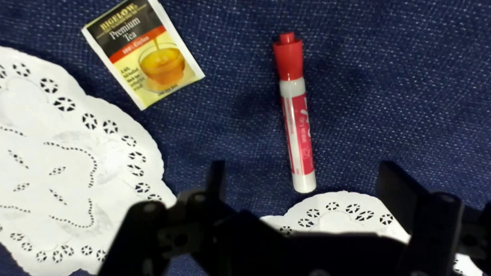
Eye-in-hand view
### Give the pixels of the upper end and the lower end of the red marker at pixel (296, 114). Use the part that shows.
(285, 33) and (307, 192)

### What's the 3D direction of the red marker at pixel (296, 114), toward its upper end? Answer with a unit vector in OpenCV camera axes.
[-0.21, -0.88, -0.42]

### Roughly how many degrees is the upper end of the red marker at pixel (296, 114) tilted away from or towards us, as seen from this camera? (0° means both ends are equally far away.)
24 deg towards us

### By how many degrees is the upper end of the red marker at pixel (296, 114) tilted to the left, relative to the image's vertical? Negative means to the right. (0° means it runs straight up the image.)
8

